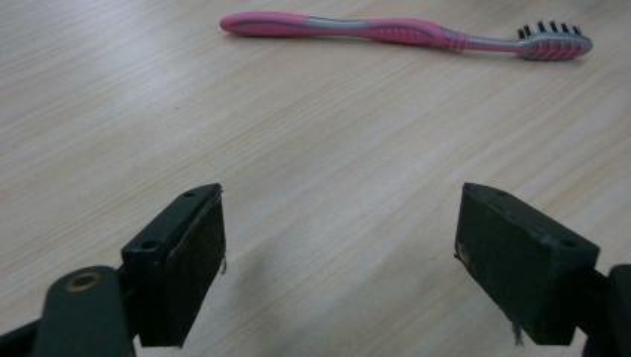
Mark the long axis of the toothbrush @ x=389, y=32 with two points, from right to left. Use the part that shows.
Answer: x=592, y=46 and x=220, y=21
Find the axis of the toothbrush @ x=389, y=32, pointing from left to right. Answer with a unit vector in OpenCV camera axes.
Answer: (0.97, 0.15, -0.19)
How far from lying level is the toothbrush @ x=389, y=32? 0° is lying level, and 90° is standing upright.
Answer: 1 deg.
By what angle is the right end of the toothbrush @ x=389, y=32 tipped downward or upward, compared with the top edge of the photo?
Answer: 4 deg down.
